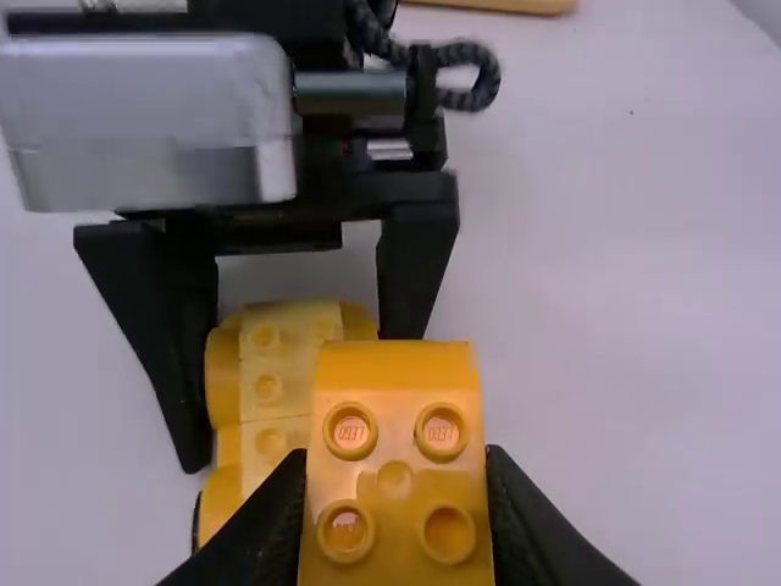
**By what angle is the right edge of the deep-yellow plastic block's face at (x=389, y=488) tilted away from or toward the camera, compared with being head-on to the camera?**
3° away

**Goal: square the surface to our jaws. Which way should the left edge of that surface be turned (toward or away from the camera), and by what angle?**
Turn it 4° away from the camera

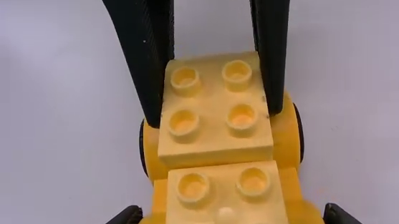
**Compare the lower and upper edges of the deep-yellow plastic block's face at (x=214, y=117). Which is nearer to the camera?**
Lower

